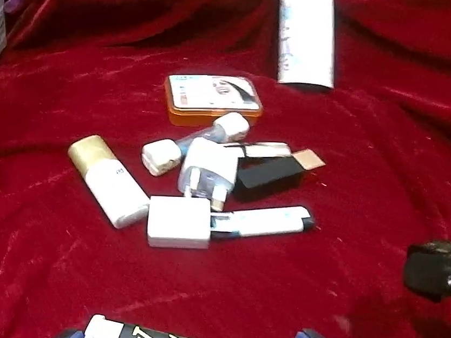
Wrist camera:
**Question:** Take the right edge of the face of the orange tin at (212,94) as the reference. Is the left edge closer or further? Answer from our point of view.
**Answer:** closer

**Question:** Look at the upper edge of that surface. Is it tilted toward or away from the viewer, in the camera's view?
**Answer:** away

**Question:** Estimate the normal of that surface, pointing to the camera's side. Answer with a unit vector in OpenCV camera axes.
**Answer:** x=0.20, y=-0.64, z=-0.74

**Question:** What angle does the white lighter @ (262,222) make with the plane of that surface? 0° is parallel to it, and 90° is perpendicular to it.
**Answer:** 0 degrees

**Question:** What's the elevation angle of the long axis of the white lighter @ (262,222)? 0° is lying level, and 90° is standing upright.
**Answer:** 1 degree

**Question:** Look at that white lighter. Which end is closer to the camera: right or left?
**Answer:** left

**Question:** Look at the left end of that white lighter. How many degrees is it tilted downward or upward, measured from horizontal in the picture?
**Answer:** down by 5 degrees

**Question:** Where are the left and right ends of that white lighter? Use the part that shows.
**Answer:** (210,227) and (313,218)

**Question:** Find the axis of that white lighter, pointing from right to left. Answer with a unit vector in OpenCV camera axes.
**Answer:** x=-0.95, y=0.05, z=-0.30

